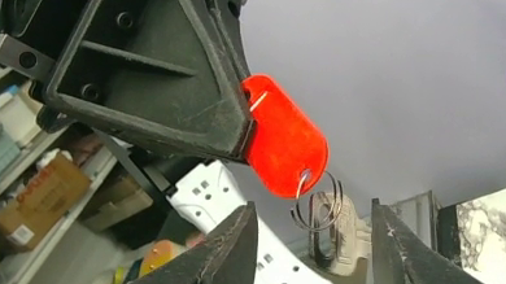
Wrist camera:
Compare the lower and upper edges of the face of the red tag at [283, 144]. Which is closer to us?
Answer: the lower edge
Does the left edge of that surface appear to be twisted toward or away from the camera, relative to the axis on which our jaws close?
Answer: away from the camera
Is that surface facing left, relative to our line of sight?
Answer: yes
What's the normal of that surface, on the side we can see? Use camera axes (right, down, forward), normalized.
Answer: (-0.62, -0.34, -0.71)
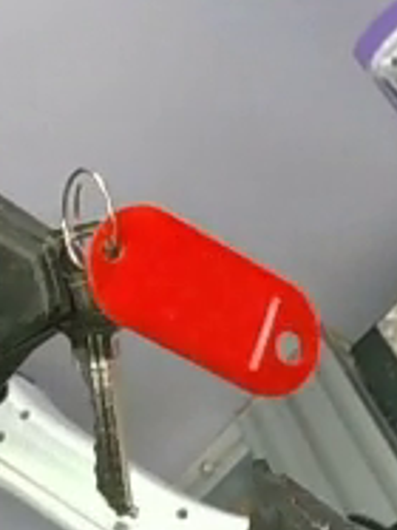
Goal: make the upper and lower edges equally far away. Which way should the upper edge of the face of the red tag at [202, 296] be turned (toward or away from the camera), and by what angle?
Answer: turn it toward the camera by 12°
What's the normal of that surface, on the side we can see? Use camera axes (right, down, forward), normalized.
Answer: (0.11, -0.24, -0.96)
